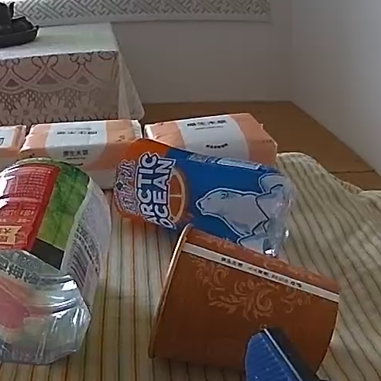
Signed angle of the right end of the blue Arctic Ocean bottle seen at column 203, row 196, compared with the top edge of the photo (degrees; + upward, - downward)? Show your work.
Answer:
Ends: right column 292, row 214; left column 114, row 178
Result: -11
